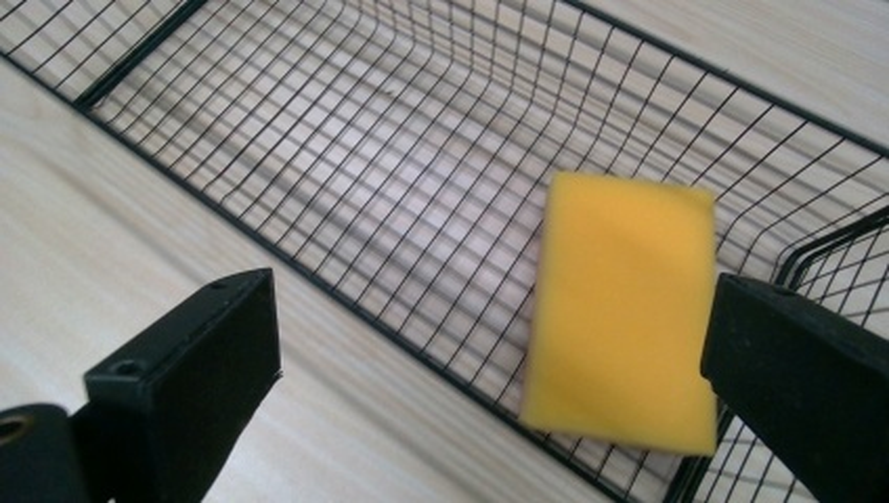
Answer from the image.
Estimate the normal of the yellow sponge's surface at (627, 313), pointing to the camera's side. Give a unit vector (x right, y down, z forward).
x=-0.06, y=-0.33, z=-0.94
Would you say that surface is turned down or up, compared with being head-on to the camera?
Up
